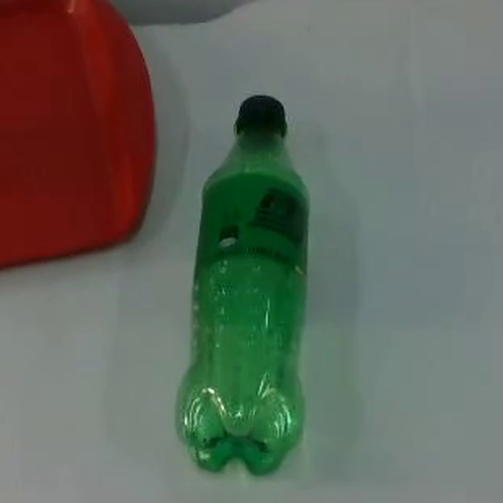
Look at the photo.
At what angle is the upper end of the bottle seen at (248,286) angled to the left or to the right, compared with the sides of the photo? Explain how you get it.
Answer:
Ends: upper (266,97); lower (231,471)
Result: 5° to the right
